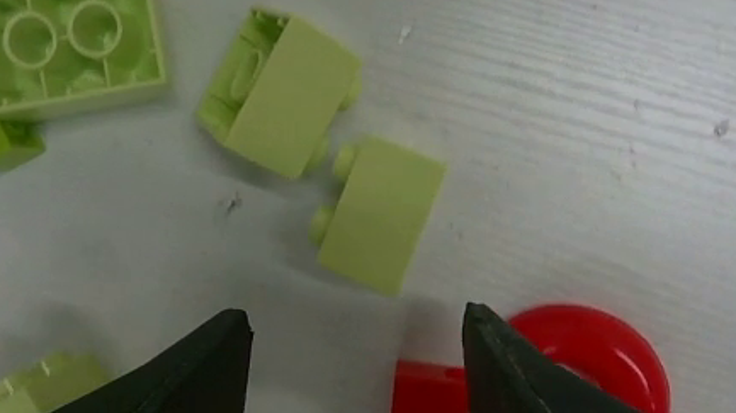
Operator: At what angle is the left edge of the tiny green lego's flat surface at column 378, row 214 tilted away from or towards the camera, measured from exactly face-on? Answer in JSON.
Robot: {"direction": "away", "degrees": 4}
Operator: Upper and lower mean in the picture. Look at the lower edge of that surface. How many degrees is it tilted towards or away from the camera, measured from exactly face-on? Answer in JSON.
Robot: {"direction": "away", "degrees": 5}
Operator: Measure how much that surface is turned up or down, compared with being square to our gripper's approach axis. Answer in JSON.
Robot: {"direction": "up", "degrees": 43}
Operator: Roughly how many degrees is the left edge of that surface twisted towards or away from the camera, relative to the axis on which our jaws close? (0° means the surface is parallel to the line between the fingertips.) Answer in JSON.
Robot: {"direction": "away", "degrees": 3}
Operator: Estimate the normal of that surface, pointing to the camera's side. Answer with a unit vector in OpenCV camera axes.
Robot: [-0.08, 0.08, -0.99]
